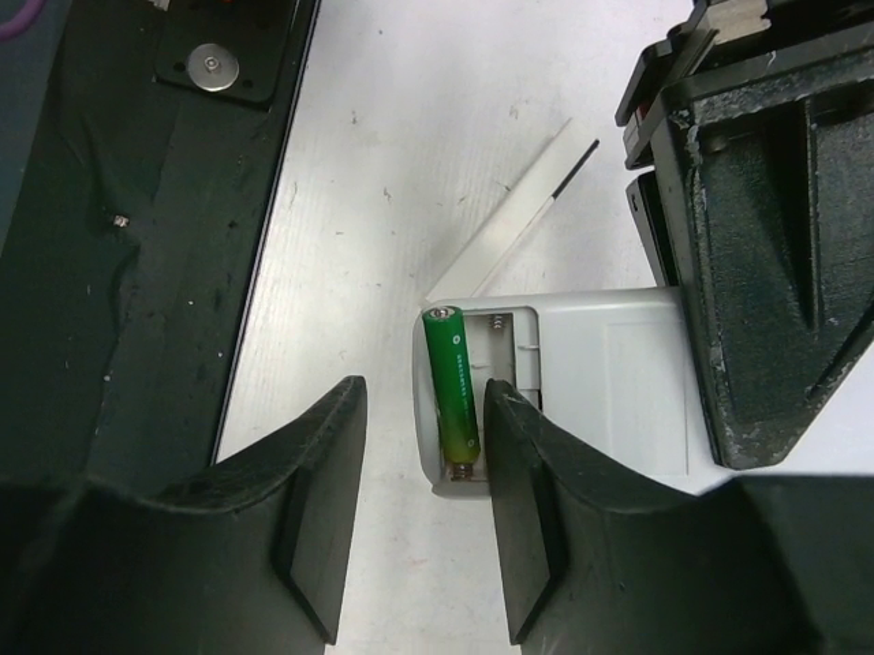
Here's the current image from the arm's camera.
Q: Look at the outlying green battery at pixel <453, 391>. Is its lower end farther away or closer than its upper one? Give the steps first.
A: Ends: lower <464, 478>; upper <443, 306>
Axis, upper to lower (right, down, forward): [0.12, 0.97, 0.23]
Result: farther away
